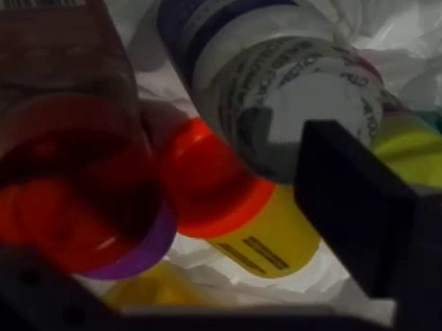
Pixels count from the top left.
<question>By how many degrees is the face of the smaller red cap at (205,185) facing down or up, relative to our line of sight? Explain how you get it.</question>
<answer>Normal (right, down, forward): (-0.38, -0.32, -0.87)
Result: 19 degrees up</answer>
